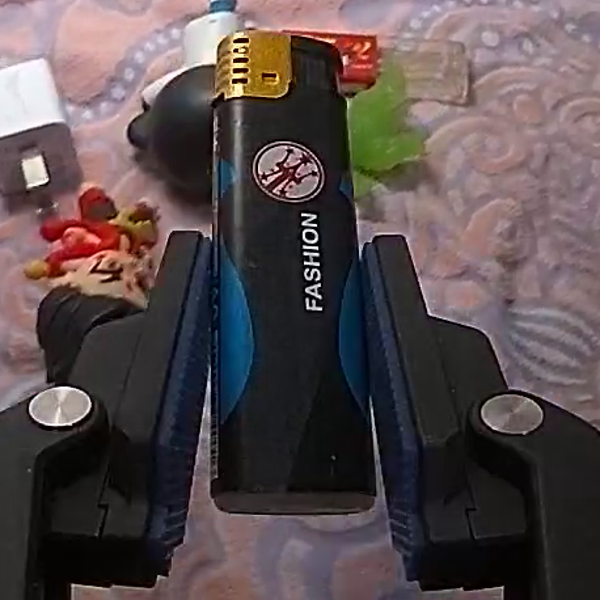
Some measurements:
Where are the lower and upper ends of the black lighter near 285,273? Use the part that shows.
291,516 and 279,28

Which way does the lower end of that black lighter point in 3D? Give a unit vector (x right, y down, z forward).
[0.03, 0.96, -0.28]

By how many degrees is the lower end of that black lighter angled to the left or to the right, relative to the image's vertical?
Right by 1°.

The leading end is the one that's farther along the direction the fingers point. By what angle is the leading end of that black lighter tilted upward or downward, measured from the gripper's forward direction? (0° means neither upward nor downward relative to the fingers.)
Up by 41°.

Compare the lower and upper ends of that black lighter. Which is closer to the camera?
Lower.

